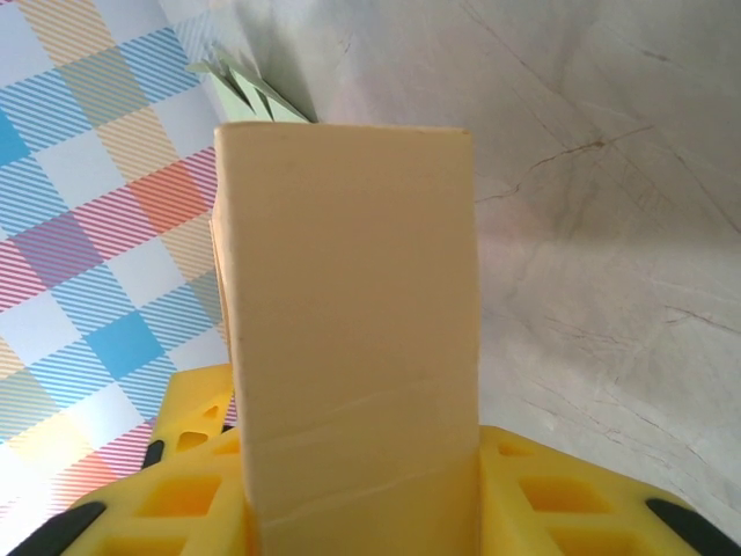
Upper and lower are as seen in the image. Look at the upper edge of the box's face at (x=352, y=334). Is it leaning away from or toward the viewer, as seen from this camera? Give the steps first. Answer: Normal (right, down, forward): x=0.30, y=0.08, z=-0.95
Result: Toward.
